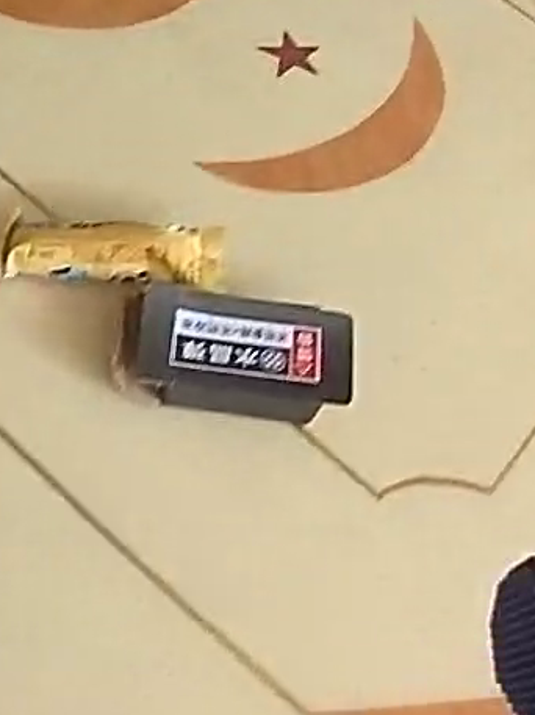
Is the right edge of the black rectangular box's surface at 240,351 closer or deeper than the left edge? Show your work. Normal (right, down, forward): (0.19, -0.43, -0.88)
Result: deeper
